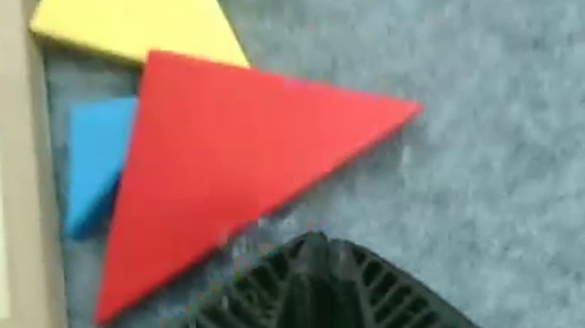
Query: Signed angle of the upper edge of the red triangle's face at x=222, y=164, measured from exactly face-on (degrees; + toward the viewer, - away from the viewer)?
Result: 0
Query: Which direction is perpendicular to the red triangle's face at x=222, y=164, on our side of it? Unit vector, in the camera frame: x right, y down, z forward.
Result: (-0.07, 0.00, -1.00)
